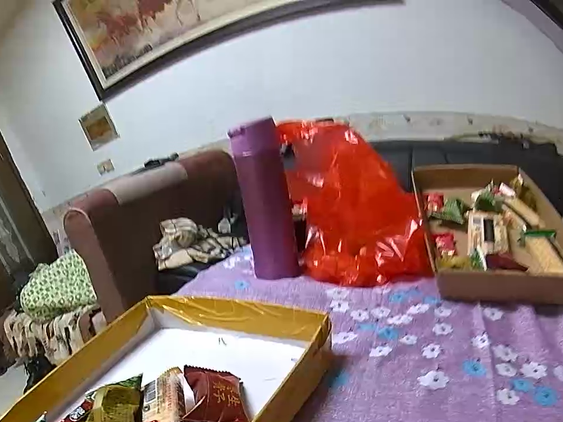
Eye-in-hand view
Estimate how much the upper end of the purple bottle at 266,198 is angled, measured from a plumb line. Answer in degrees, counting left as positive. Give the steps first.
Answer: Ends: upper 249,119; lower 278,279
Axis, lower to upper (right, down, forward): x=-0.12, y=-0.99, z=-0.10
Up: x=-0.19, y=-0.96, z=-0.22
Result: -5
